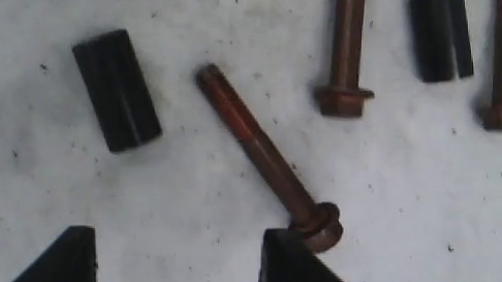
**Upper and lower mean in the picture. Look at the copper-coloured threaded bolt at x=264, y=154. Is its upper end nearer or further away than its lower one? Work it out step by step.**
Ends: upper x=201, y=68; lower x=332, y=246
Axis, lower to upper (right, down, forward): x=-0.56, y=-0.78, z=-0.28
Result: Nearer

